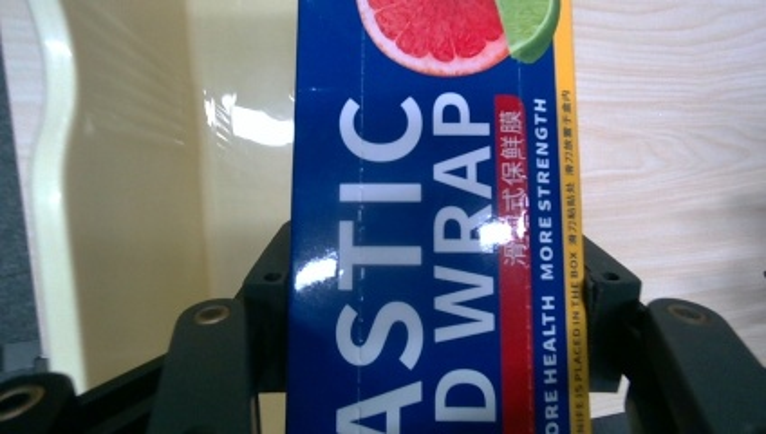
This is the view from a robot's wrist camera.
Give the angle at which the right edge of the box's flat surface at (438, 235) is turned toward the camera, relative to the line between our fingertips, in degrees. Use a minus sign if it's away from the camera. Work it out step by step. Normal (right, down, forward): x=-0.01, y=-0.08, z=-1.00
Line between the fingertips: x=1.00, y=0.01, z=0.00
Result: 1
